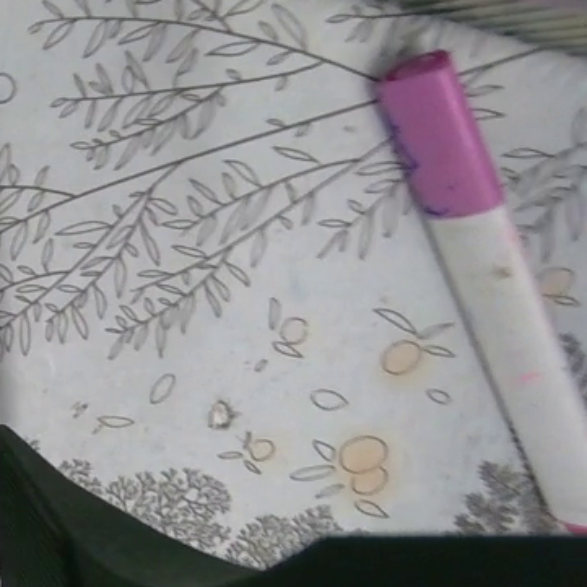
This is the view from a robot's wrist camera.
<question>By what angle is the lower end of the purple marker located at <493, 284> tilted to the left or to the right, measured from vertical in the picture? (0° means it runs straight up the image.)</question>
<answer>Right by 19°.</answer>
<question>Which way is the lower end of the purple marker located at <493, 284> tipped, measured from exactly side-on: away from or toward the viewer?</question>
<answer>Away.</answer>
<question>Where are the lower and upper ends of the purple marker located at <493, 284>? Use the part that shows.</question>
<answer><580, 532> and <415, 57></answer>
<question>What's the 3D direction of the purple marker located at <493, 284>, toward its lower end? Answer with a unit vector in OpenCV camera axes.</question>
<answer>(0.33, 0.81, 0.49)</answer>
